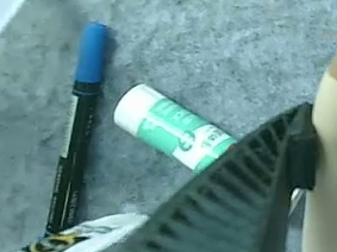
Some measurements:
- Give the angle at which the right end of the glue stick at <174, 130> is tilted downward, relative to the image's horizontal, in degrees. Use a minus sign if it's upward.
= 31
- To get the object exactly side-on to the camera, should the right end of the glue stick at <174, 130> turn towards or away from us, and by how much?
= turn it 22 degrees away from us
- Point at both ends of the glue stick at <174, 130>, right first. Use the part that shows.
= <225, 160> and <121, 98>
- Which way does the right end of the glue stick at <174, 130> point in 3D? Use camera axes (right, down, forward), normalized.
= x=0.77, y=0.50, z=-0.39
